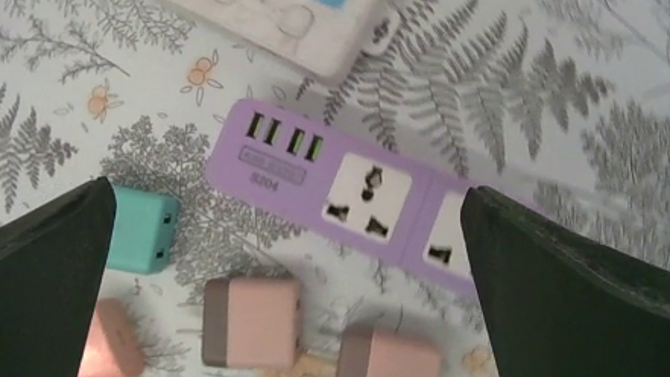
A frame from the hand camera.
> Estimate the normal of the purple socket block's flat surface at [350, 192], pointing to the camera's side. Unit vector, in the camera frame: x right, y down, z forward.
[-0.11, -0.07, -0.99]
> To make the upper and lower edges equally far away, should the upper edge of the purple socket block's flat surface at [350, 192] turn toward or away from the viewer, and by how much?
Turn it 4° toward the viewer
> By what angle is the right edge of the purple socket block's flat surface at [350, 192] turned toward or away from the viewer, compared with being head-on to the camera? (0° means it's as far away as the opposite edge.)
5° toward
